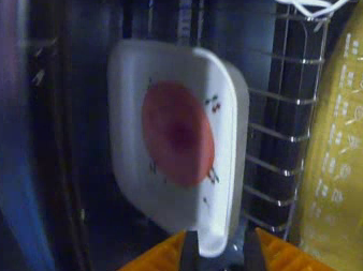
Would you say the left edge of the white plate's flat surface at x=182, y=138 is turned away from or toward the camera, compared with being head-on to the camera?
Away
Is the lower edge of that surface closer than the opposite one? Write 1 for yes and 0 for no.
0
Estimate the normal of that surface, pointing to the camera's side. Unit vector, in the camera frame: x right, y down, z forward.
[-0.74, 0.23, -0.64]
